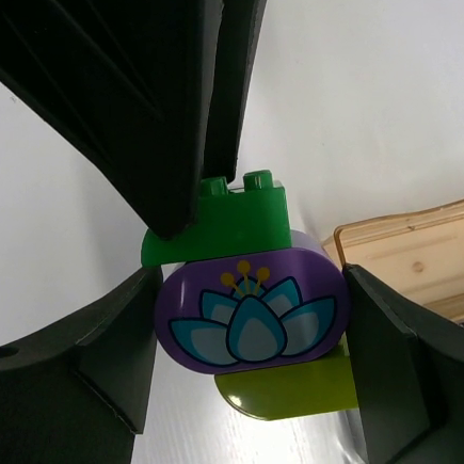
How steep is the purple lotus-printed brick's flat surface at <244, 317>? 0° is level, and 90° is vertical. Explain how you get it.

Normal (right, down, forward): x=-0.06, y=0.22, z=-0.97
Up: x=0.04, y=-0.16, z=-0.99
Result: 22°

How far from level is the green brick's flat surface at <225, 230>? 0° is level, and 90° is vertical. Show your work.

Normal (right, down, forward): x=-0.08, y=0.12, z=-0.99
Up: x=0.04, y=-0.16, z=-0.99
Result: 17°

